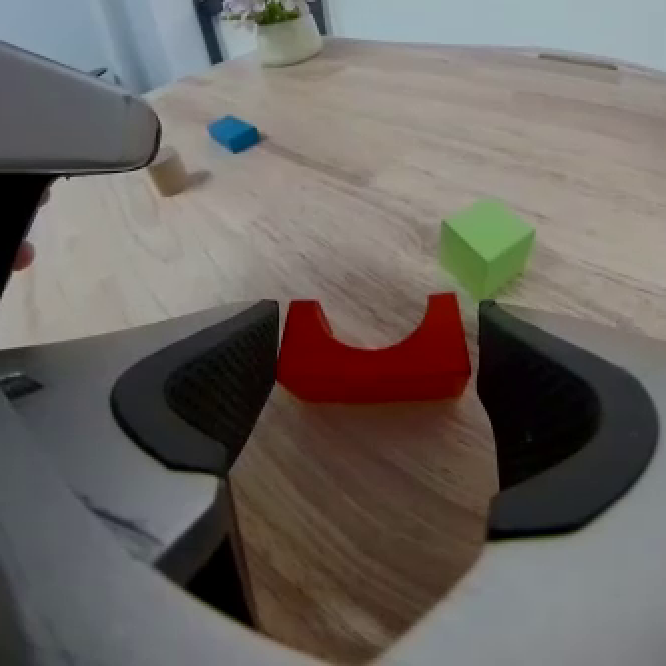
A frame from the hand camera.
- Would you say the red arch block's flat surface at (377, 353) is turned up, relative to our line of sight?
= yes
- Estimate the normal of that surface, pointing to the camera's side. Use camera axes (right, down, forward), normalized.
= x=-0.23, y=-0.38, z=-0.90
